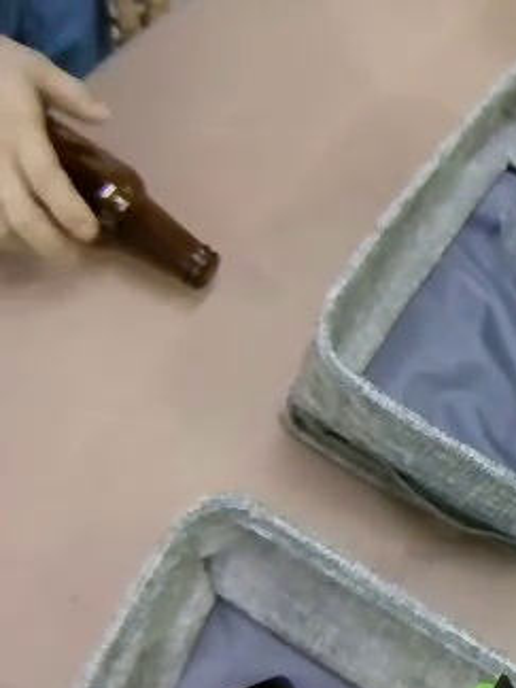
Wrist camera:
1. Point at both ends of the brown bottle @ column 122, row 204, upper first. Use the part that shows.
column 45, row 122 and column 204, row 286
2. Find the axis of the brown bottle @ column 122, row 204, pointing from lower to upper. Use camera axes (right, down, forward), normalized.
x=-0.72, y=-0.66, z=0.22
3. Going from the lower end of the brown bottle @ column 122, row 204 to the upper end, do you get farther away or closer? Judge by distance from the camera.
Farther away
